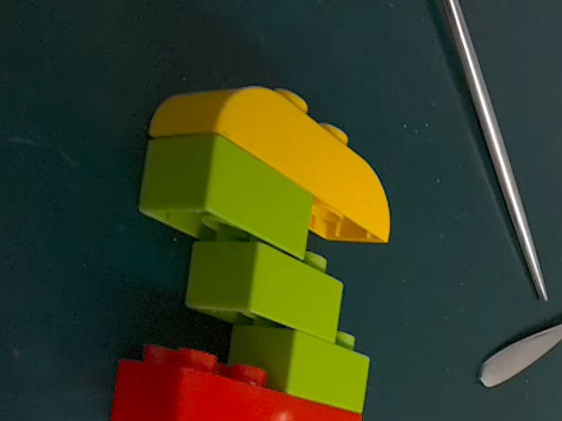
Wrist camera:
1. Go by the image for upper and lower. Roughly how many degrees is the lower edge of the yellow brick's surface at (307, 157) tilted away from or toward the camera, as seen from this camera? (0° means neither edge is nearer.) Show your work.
Normal (right, down, forward): x=0.59, y=-0.06, z=-0.81
Result: 7 degrees toward the camera
